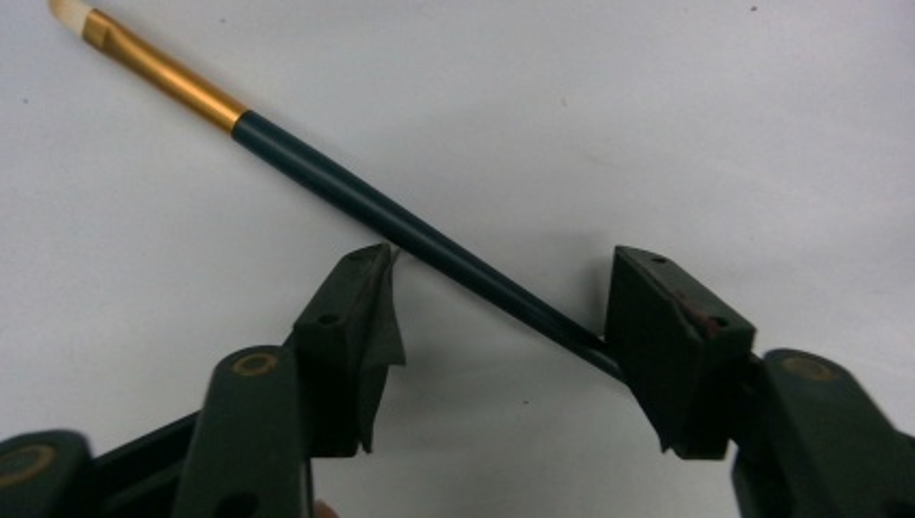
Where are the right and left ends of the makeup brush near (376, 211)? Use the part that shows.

(624, 372) and (51, 0)

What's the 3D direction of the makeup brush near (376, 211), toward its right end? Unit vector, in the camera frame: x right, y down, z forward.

(0.83, 0.54, 0.10)

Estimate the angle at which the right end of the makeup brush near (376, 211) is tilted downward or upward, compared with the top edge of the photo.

33 degrees down

